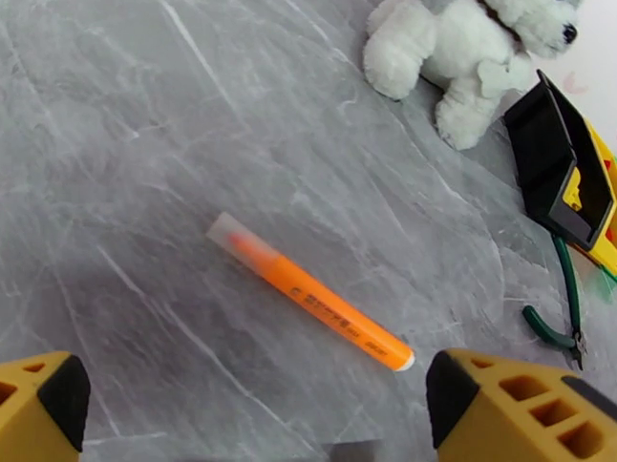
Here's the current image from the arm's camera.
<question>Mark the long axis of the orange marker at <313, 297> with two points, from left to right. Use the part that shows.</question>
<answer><214, 223> and <412, 365></answer>
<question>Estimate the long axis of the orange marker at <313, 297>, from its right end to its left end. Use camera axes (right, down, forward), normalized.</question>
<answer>x=-0.78, y=-0.60, z=-0.17</answer>
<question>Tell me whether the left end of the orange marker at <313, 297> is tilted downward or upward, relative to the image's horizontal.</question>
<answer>up</answer>
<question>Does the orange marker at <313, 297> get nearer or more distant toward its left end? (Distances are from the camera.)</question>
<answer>nearer</answer>
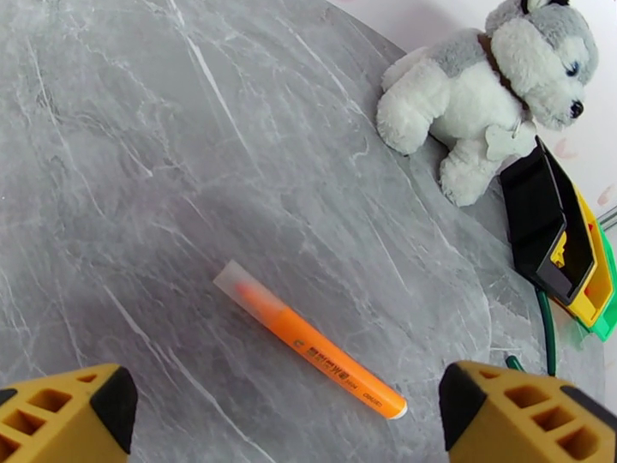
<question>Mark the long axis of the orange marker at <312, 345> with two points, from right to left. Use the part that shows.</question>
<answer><403, 415> and <224, 268></answer>
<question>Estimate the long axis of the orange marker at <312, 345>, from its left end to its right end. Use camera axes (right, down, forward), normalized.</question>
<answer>x=0.72, y=0.68, z=0.12</answer>
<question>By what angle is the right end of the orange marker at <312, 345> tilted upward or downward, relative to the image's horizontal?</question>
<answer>down by 39 degrees</answer>
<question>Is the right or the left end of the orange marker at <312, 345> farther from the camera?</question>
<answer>right</answer>
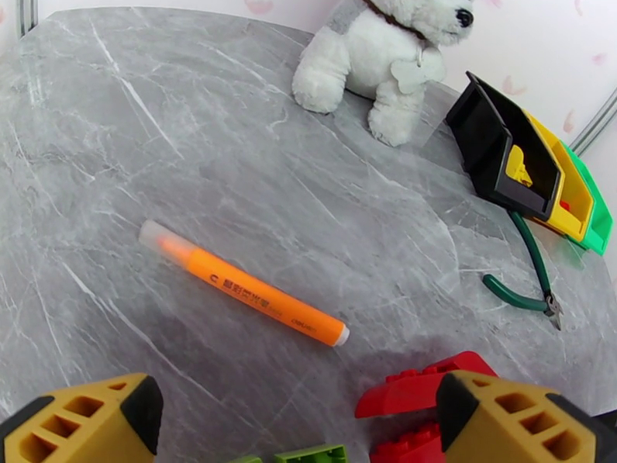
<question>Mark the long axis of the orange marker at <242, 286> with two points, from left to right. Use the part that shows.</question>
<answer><141, 227> and <347, 339></answer>
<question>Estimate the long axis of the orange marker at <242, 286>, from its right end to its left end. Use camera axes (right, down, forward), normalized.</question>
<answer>x=-0.88, y=-0.47, z=-0.04</answer>
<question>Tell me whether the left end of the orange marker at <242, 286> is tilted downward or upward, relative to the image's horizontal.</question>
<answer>up</answer>
